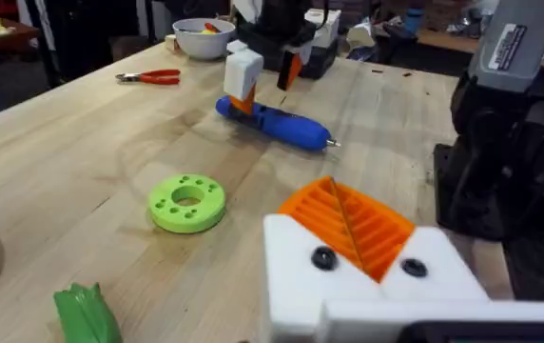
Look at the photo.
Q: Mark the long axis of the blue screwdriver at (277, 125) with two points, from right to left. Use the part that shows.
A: (340, 143) and (215, 107)
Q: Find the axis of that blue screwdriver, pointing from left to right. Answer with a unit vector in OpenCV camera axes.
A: [0.85, 0.31, -0.43]
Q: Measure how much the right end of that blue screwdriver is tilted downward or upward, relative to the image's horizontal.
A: 16 degrees down
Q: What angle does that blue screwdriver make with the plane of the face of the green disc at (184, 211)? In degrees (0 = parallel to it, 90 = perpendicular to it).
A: 4 degrees
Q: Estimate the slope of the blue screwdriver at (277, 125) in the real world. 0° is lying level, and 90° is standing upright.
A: 4 degrees
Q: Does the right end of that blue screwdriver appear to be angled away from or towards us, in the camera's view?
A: towards
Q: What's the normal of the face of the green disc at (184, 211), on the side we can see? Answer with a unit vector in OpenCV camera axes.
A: [0.09, -0.80, -0.59]
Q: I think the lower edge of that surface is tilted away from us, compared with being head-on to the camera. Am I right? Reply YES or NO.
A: NO
